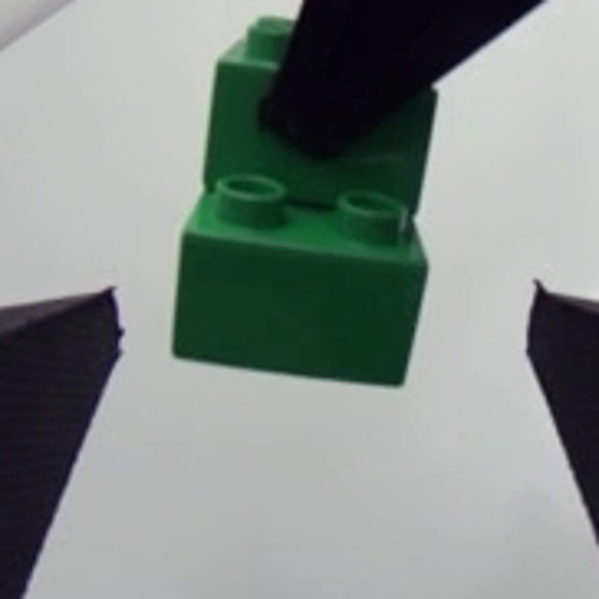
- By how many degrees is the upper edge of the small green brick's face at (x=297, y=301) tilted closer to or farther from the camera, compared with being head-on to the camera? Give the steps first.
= Normal (right, down, forward): [-0.07, 0.45, -0.89]
Result: Closer to the camera by 27 degrees.
